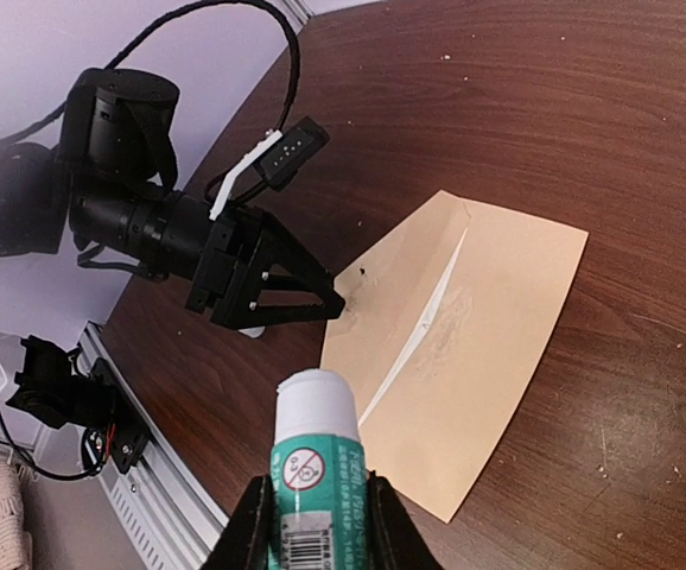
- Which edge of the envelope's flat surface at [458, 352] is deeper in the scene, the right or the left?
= left
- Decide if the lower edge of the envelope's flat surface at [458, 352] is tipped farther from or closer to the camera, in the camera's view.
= closer
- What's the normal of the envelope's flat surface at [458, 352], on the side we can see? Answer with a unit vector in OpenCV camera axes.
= x=-0.48, y=-0.41, z=-0.77
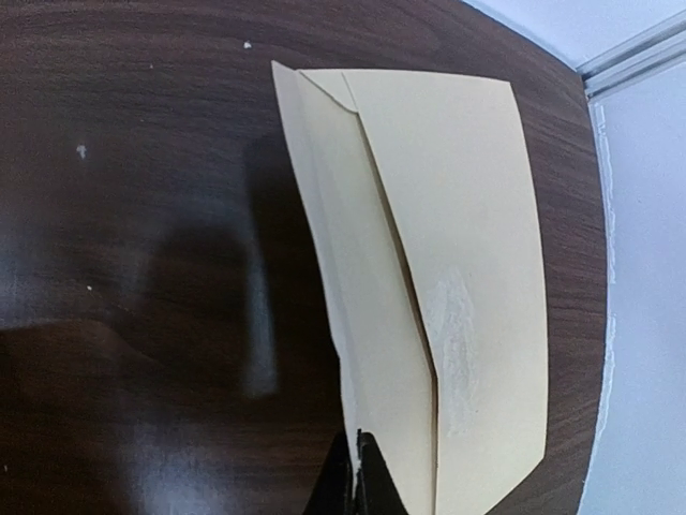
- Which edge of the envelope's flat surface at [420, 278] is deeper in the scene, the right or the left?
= right
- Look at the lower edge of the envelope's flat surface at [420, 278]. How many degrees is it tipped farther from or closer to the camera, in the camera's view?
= 4 degrees closer
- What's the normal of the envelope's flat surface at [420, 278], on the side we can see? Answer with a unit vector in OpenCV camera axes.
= x=0.35, y=-0.10, z=-0.93
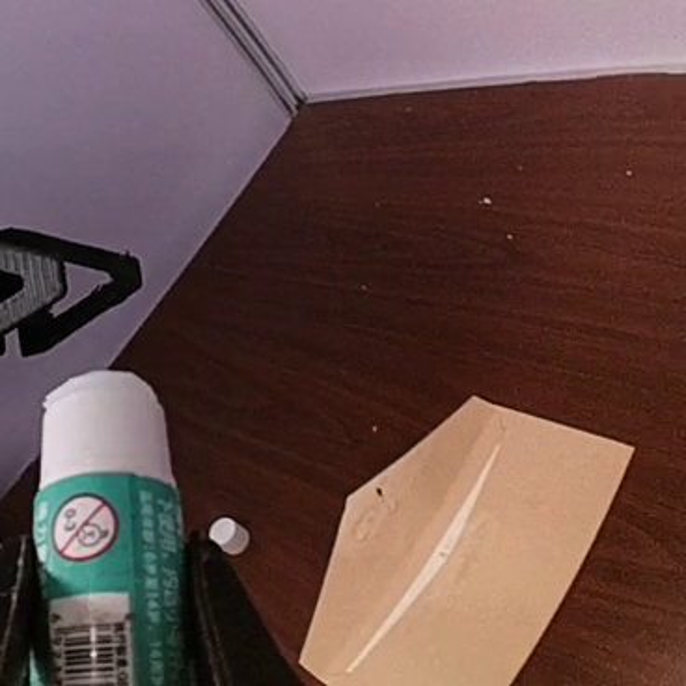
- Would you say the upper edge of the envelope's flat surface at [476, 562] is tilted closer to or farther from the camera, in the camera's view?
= farther
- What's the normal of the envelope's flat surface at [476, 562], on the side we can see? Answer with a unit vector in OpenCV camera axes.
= x=-0.42, y=-0.57, z=-0.71
